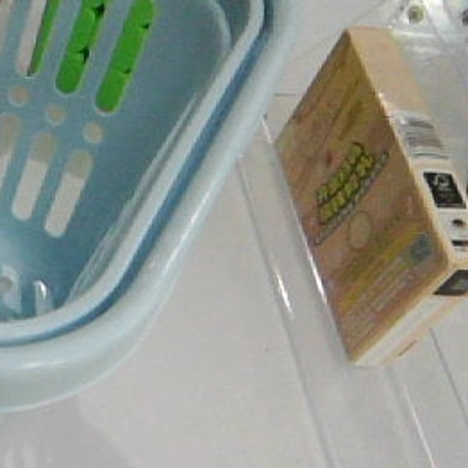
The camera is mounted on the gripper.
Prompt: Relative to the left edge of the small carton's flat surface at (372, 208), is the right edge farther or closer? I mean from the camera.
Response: closer

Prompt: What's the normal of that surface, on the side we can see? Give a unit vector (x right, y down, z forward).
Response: [-0.89, -0.07, -0.45]

